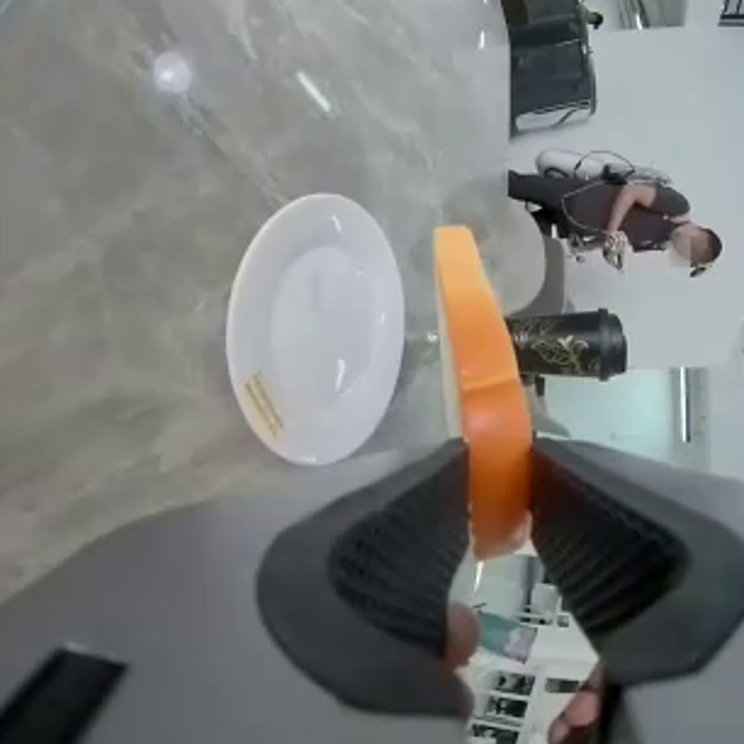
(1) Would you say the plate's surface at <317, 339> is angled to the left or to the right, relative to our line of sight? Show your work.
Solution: Normal (right, down, forward): [0.82, 0.08, -0.56]
Result: to the right
